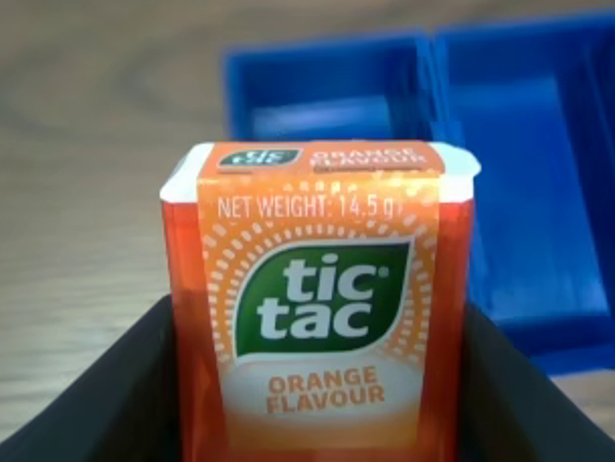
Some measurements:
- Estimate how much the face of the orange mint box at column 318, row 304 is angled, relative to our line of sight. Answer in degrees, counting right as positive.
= 2
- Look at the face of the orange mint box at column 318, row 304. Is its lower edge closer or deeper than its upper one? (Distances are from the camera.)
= Deeper
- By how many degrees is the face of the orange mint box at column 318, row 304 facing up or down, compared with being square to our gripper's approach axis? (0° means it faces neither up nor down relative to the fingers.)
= 14° up
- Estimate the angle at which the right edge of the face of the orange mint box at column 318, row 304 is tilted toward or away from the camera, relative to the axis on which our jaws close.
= 5° away from the camera
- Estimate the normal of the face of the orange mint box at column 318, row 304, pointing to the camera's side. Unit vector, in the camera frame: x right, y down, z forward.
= (0.02, 0.41, -0.91)
